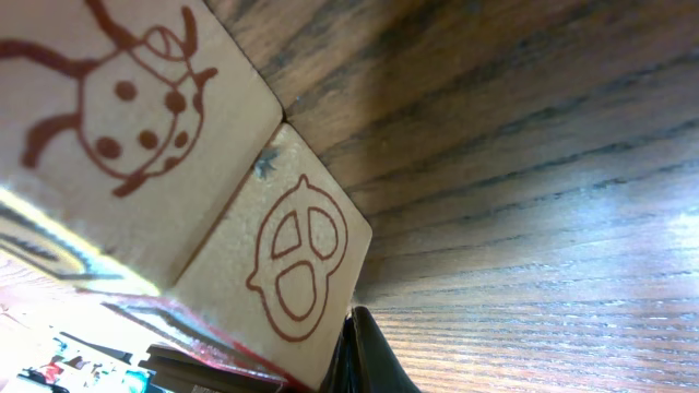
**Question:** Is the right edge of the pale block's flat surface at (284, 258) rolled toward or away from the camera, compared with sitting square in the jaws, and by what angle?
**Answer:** 51 degrees away

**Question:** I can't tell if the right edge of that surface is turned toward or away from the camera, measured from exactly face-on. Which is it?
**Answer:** away

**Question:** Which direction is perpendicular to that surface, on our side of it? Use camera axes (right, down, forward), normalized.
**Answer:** (0.78, -0.06, -0.63)

